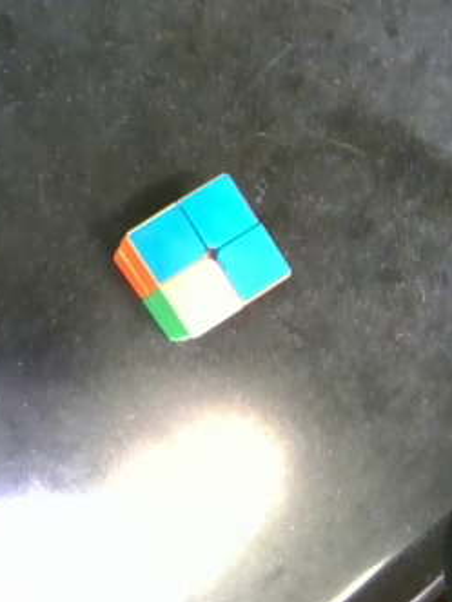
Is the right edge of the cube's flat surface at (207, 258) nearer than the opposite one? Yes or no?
No
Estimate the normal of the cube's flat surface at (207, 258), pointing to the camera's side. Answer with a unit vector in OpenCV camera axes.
[0.27, -0.10, -0.96]
